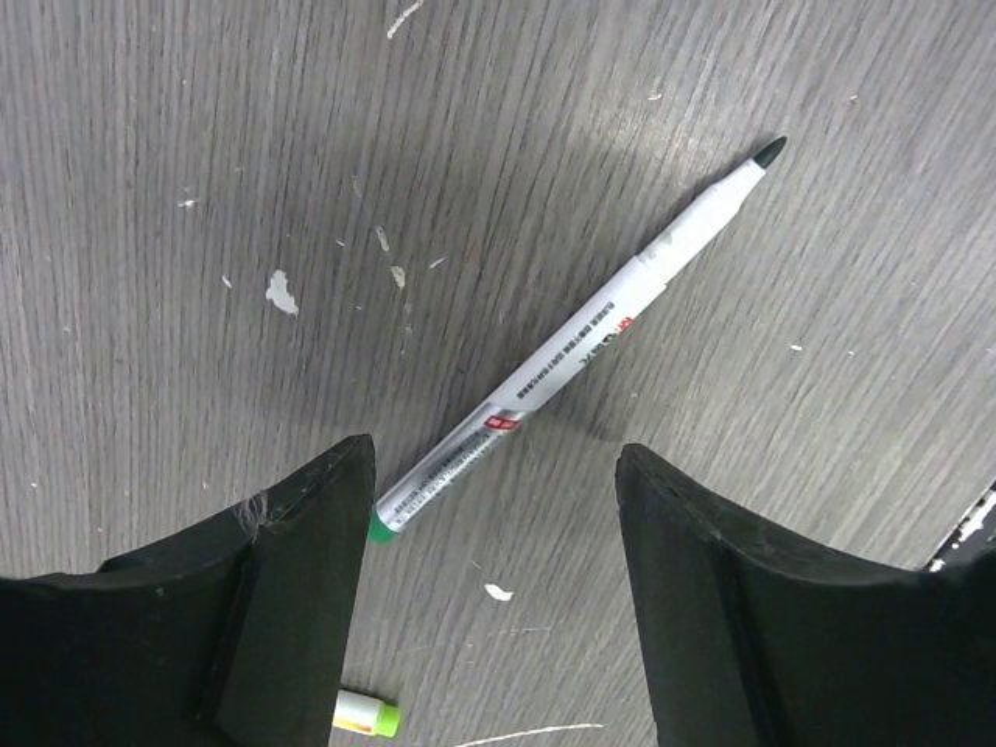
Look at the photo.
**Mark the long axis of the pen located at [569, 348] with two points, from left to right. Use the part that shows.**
[370, 537] and [788, 141]

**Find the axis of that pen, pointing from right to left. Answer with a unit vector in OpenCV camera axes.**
x=-0.67, y=0.66, z=0.33

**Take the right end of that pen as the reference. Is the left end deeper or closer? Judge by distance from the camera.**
deeper

